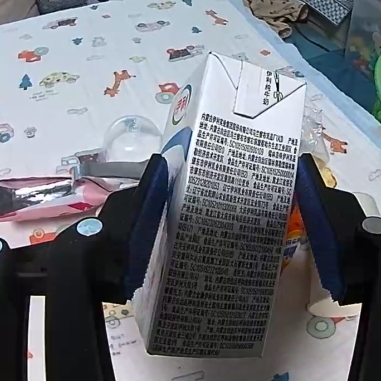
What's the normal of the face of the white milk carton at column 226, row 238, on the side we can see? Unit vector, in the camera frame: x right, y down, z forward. [0.12, 0.01, -0.99]
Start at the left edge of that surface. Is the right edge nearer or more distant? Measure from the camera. More distant
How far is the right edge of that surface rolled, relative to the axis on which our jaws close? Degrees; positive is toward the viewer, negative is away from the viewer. -12
